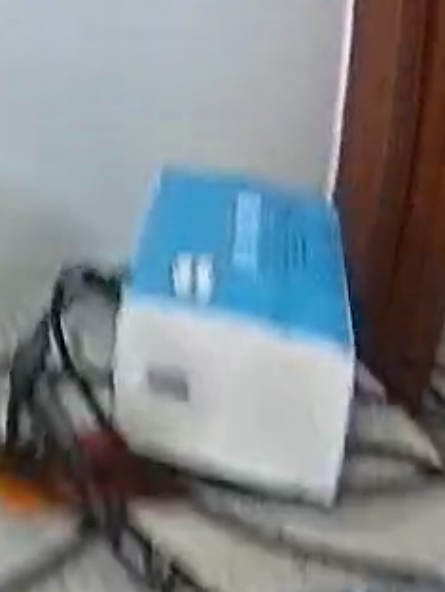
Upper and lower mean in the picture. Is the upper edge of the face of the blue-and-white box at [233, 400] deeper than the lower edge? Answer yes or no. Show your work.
Normal (right, down, forward): x=-0.06, y=0.33, z=-0.94
Result: No.
